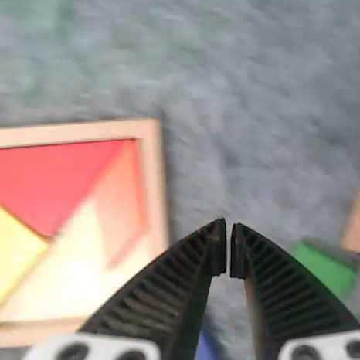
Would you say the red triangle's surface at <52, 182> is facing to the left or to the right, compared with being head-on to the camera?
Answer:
to the left
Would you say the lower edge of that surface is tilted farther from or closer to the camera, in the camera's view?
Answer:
farther from the camera
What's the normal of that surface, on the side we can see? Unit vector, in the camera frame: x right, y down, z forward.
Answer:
(-0.11, 0.14, -0.98)
